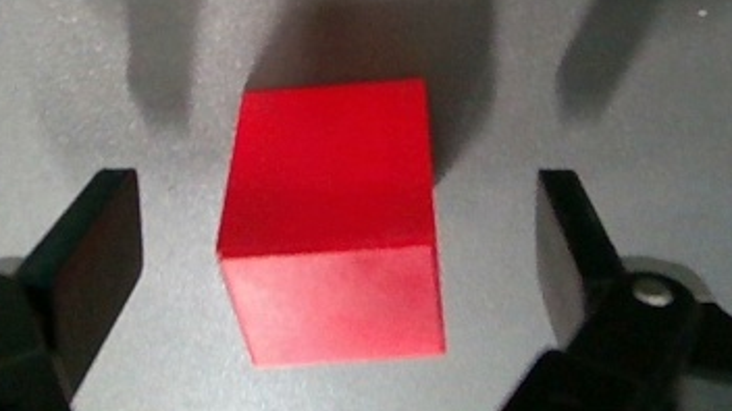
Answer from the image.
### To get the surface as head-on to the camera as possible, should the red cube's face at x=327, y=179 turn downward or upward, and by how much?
turn it down by 41 degrees

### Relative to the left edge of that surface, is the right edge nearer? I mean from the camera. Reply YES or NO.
YES

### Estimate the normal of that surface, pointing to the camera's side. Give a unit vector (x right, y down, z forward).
x=-0.10, y=-0.63, z=-0.77

